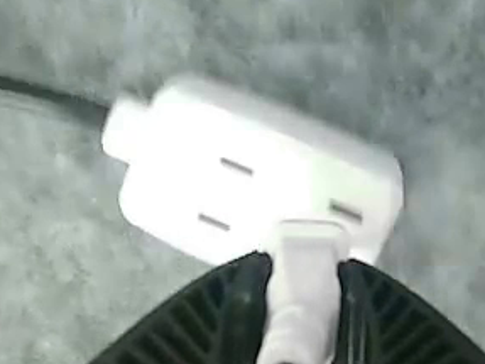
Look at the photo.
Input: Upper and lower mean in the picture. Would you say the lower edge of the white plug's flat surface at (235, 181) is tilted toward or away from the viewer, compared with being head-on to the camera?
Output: away
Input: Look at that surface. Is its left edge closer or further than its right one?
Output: further
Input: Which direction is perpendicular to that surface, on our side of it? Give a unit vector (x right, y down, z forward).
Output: x=-0.22, y=0.30, z=-0.93
